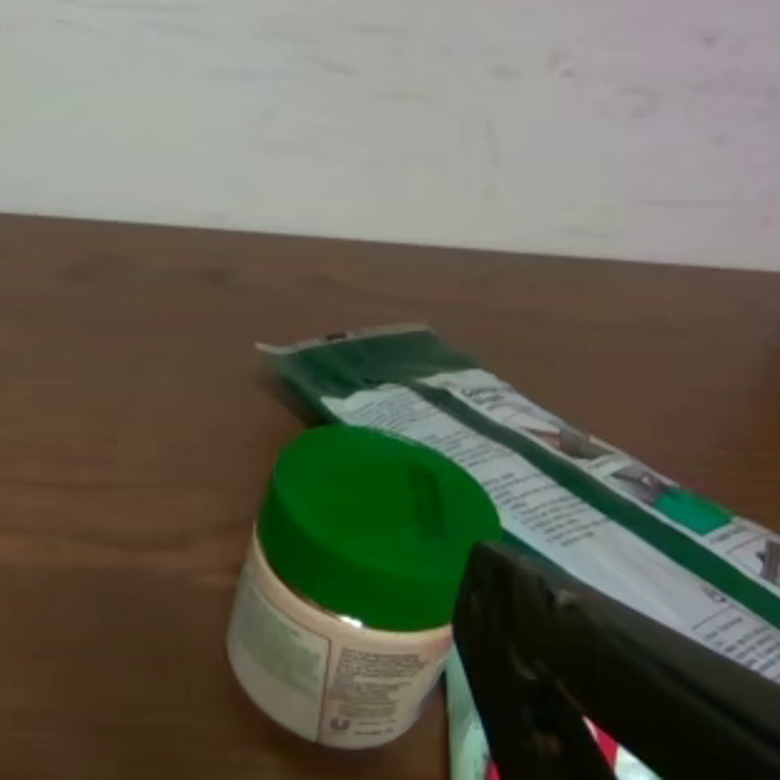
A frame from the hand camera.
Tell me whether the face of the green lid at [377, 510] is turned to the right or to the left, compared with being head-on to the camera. Right
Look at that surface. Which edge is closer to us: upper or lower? The lower edge
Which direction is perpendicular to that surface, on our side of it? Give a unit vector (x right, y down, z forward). [0.28, -0.81, -0.51]
